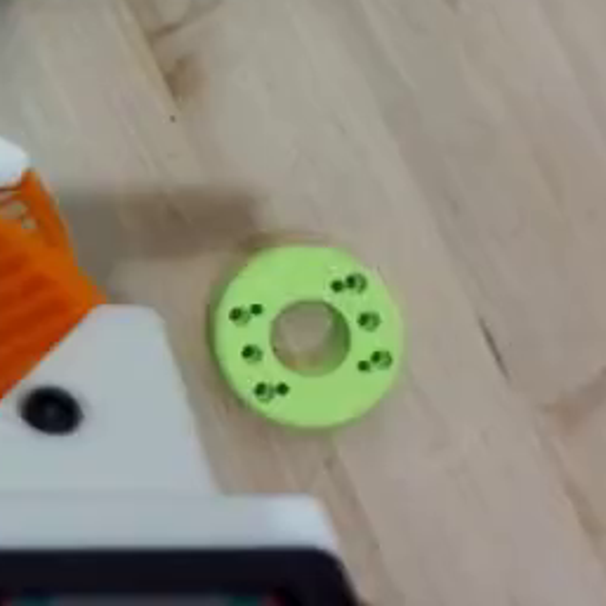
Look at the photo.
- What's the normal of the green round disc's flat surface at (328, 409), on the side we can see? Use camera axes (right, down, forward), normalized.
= x=0.32, y=0.10, z=-0.94
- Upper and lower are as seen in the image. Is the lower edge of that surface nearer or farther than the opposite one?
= Farther
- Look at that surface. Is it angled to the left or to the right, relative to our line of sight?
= Right
